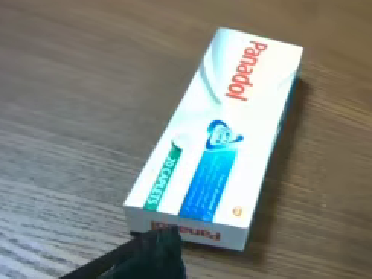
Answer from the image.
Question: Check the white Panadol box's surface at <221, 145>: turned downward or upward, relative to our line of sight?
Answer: up

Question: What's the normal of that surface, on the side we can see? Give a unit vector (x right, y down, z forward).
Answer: x=-0.05, y=-0.58, z=-0.81

